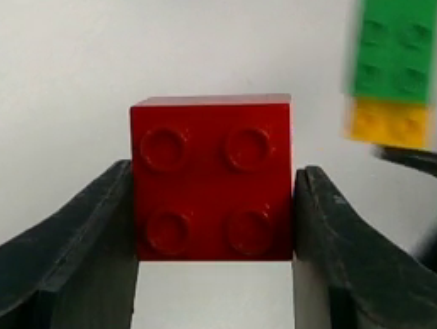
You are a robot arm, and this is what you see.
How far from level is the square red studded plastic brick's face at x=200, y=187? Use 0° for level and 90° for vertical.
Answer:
45°
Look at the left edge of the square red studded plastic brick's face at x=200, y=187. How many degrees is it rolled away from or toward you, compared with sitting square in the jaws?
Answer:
4° away
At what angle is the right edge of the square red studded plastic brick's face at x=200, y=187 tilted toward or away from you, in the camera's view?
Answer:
8° toward
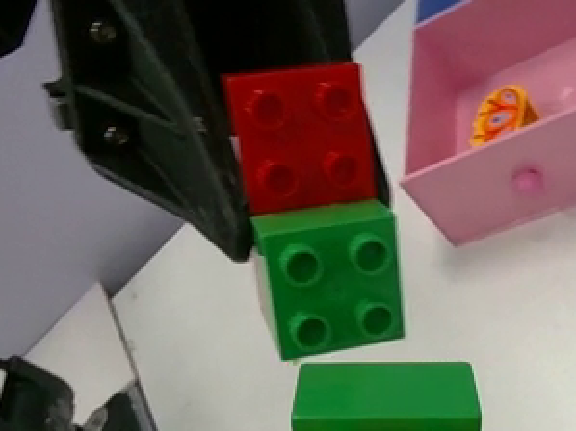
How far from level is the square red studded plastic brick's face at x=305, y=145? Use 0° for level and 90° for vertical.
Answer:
68°
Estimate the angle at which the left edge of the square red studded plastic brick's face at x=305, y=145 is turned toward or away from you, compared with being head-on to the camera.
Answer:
8° toward
